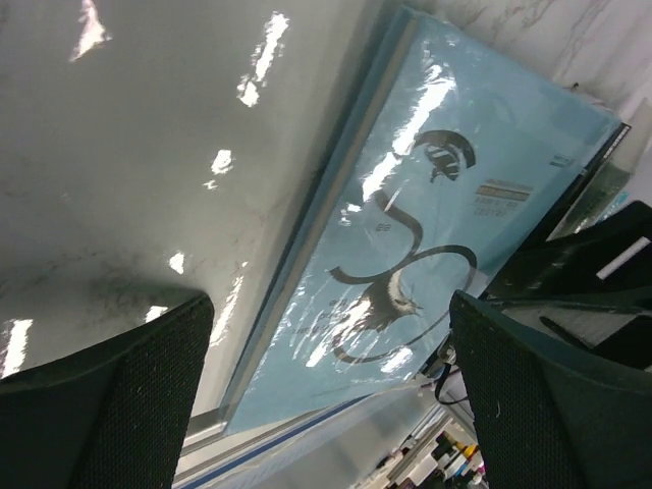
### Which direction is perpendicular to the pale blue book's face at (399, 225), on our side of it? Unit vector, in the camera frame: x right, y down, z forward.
(0.45, 0.63, -0.63)

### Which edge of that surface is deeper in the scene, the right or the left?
right

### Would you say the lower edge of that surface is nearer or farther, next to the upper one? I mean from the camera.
farther

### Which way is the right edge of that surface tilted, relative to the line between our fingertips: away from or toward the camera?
away

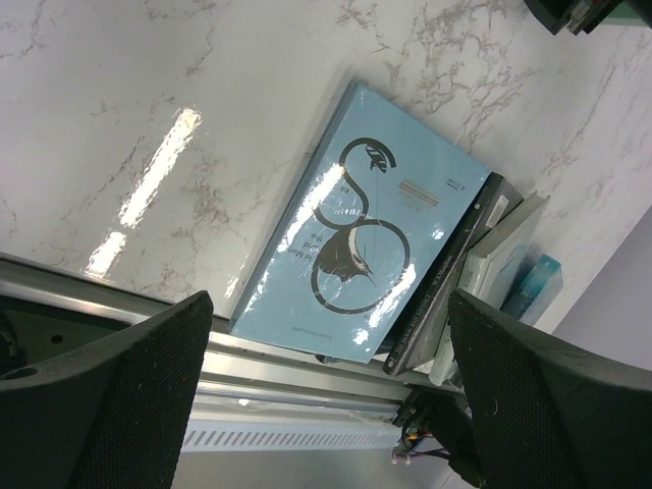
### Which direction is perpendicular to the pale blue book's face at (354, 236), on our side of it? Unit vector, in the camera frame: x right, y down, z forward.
(0.35, 0.44, -0.83)

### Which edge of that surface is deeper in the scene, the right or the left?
right

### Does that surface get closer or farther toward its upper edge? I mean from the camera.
closer

